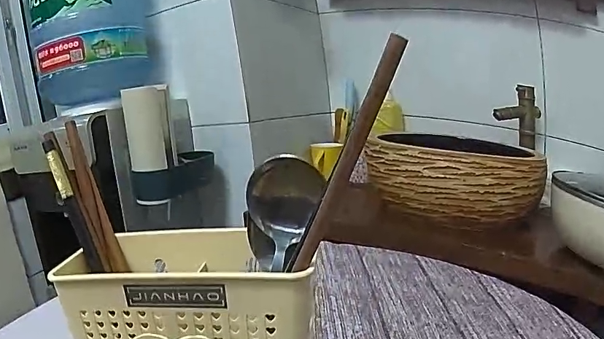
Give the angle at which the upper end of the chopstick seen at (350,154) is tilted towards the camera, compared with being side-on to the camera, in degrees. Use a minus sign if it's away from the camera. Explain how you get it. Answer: Ends: upper (399,35); lower (296,274)
Axis, lower to upper (right, down, forward): [0.37, -0.91, -0.20]
Result: 8
